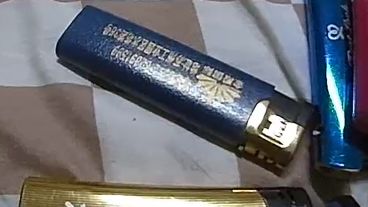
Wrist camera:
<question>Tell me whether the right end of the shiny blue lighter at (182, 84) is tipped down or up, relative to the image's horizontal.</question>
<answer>Down.</answer>
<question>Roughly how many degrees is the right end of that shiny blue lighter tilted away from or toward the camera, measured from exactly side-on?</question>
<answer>16 degrees toward.</answer>
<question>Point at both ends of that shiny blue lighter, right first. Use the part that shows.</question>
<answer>(300, 142) and (64, 28)</answer>
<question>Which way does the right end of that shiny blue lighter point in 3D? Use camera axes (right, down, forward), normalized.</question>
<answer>x=0.87, y=0.43, z=-0.22</answer>
